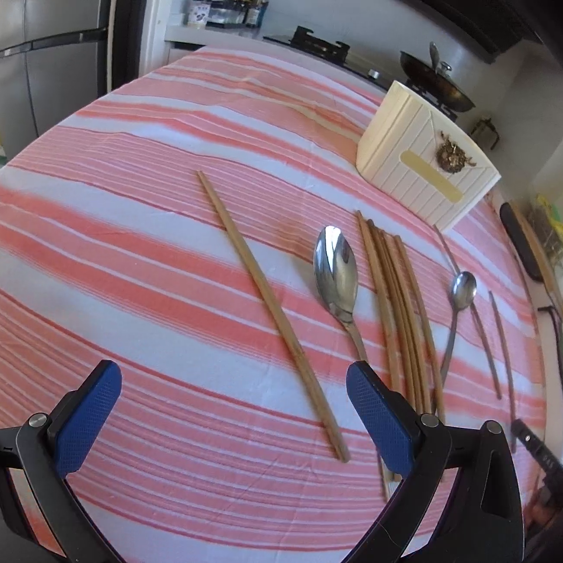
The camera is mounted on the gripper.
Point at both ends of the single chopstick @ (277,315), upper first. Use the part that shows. (199,170) and (347,461)
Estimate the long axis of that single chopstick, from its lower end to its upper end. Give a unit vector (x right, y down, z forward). x=-0.46, y=-0.83, z=0.30
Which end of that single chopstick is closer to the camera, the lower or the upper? the lower end
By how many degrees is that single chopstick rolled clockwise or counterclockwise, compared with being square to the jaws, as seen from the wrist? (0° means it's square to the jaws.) counterclockwise by 29 deg
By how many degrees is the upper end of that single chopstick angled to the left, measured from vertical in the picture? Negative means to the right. 27
